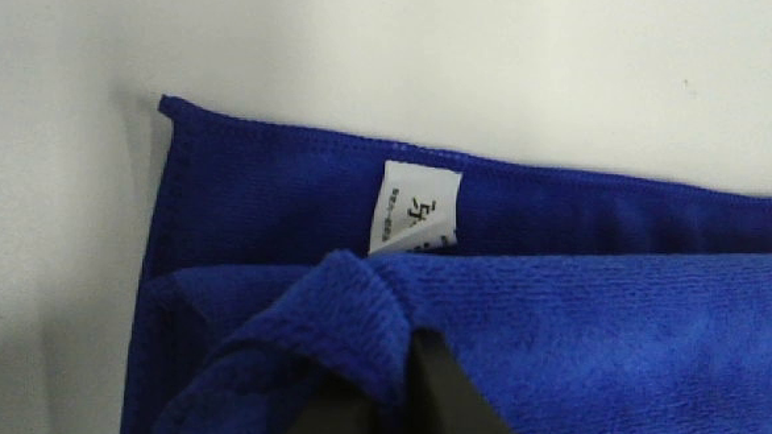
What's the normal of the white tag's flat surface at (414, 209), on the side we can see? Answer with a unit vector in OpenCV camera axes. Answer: x=0.38, y=0.04, z=-0.92
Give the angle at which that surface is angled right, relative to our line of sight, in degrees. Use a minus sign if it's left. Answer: 25
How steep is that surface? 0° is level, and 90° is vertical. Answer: 1°
